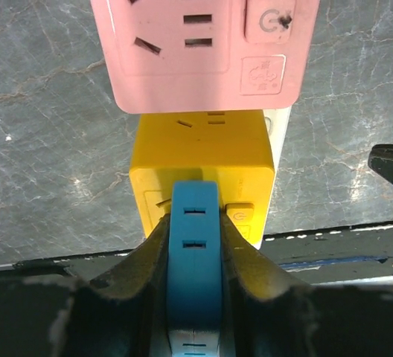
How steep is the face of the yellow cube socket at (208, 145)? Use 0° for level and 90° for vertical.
80 degrees

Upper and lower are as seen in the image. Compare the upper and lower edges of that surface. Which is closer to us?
Lower

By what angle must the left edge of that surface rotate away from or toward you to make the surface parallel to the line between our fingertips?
0 degrees

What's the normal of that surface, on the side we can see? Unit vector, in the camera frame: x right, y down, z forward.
[-0.01, -0.55, -0.83]

